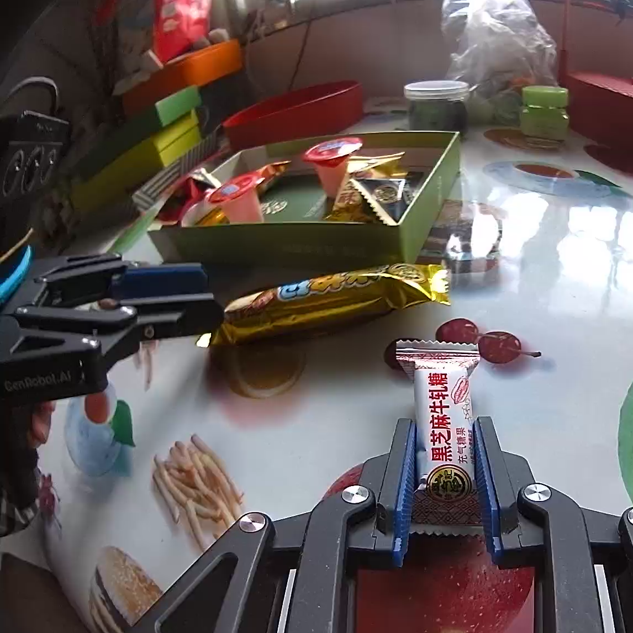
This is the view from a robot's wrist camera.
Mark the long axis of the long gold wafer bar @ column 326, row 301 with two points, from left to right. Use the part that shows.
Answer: column 207, row 330 and column 448, row 278
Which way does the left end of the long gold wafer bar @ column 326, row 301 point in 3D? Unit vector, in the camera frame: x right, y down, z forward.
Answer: (-0.93, 0.19, 0.32)
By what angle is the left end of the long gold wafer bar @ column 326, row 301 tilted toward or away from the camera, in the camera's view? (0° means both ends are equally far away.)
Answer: Away by 19 degrees.
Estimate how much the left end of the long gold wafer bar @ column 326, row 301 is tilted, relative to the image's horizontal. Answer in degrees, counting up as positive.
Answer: -12
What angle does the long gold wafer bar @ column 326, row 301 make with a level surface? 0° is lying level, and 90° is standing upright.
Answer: 2 degrees.
